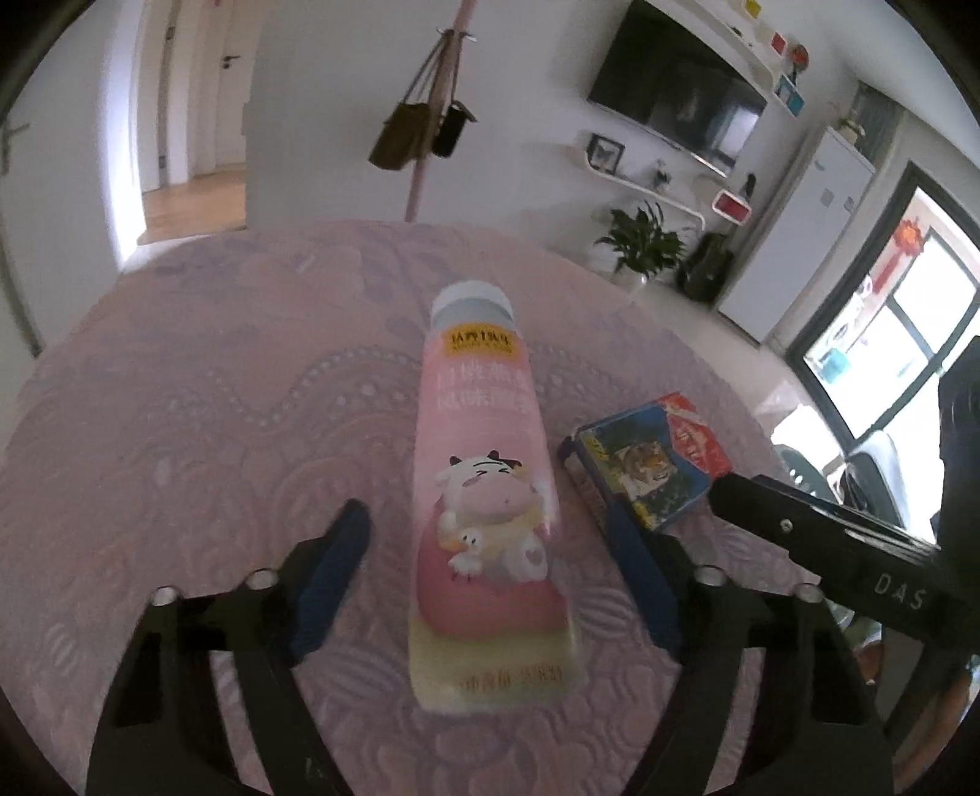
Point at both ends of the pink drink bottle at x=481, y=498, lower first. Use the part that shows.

x=493, y=712 and x=472, y=281

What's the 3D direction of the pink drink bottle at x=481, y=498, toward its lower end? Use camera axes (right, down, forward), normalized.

[0.05, 0.77, -0.64]

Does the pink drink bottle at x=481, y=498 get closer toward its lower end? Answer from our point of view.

yep

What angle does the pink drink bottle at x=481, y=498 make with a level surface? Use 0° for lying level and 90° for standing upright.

2°

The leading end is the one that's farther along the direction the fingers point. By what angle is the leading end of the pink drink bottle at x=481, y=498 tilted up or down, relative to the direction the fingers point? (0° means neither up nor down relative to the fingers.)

up by 36°

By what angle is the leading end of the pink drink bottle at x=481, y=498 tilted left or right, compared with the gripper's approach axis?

left by 4°

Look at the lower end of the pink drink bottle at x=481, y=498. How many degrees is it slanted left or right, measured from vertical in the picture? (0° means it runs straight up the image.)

right by 3°

